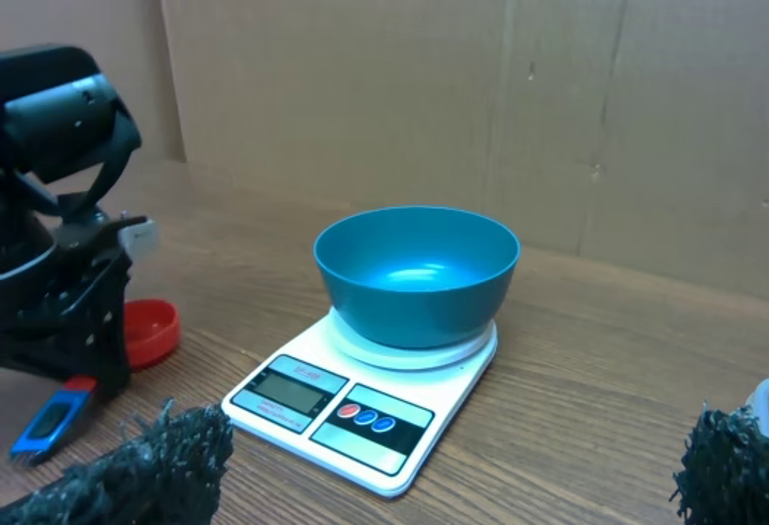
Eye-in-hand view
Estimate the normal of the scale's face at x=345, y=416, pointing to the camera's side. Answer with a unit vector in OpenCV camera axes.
x=-0.08, y=-0.85, z=-0.52
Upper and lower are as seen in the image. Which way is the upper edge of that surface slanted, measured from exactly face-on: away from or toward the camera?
Away.
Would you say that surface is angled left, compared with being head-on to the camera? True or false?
True.
